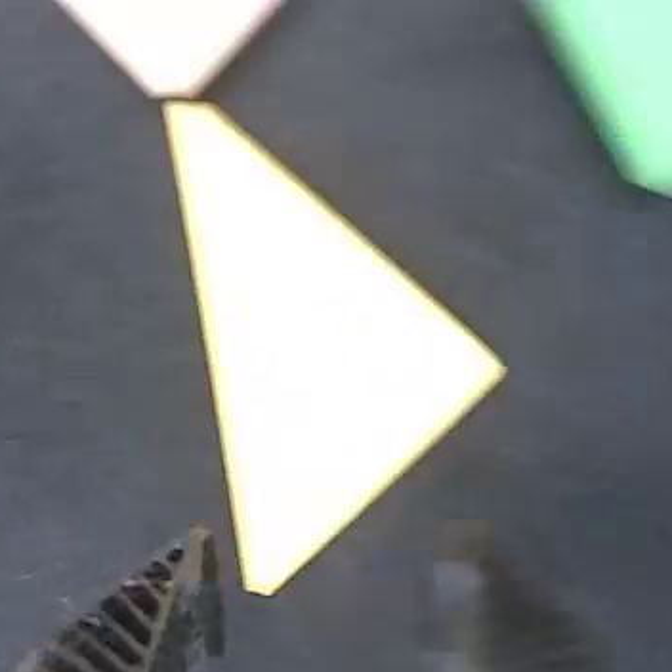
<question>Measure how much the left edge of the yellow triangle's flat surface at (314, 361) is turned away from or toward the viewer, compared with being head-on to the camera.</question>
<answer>4 deg toward</answer>
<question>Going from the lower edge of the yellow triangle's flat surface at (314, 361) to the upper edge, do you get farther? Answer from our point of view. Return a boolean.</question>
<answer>False</answer>
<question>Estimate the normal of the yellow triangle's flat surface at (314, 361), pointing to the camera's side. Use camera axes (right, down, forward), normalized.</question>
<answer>[0.09, 0.32, -0.94]</answer>
